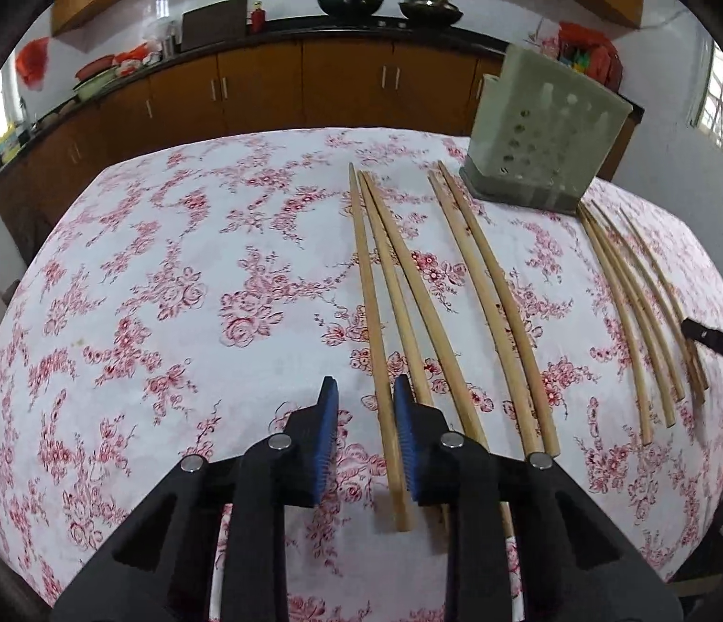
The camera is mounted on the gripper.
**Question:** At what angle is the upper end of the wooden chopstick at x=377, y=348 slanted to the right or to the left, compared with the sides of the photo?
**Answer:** Left by 8°

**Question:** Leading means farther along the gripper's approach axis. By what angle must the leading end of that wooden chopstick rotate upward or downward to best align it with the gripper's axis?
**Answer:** Turn it down by 40°

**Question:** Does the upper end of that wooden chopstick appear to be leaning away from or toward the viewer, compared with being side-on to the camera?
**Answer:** Away

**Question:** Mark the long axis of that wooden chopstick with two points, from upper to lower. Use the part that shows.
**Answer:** x=349, y=164 and x=402, y=531

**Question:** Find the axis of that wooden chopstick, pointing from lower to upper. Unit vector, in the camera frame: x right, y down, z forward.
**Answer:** [-0.10, -0.82, 0.57]

